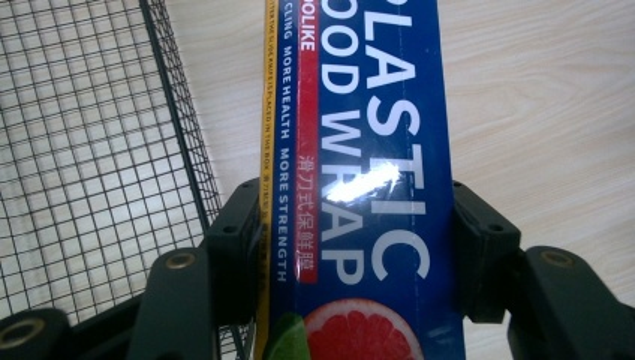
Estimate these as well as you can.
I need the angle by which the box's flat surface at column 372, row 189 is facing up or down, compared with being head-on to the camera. up by 10°
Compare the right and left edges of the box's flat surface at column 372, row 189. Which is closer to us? left
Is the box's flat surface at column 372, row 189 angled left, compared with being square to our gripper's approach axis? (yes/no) no
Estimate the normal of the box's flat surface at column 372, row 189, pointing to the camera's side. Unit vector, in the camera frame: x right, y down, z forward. [0.17, -0.20, -0.97]
